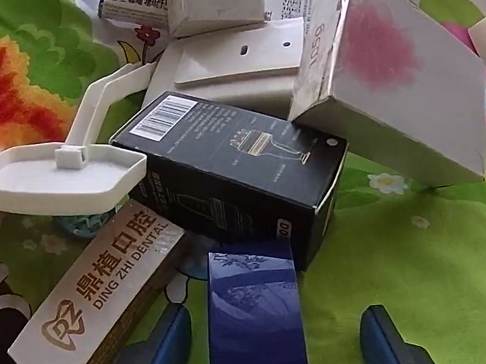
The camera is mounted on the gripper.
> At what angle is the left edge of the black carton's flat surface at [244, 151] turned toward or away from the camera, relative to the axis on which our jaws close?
toward by 1°
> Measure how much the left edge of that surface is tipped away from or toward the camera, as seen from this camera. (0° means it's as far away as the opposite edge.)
away by 2°
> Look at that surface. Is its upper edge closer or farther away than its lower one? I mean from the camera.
farther away
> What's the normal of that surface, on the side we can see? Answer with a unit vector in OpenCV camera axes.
x=-0.03, y=-0.67, z=-0.74
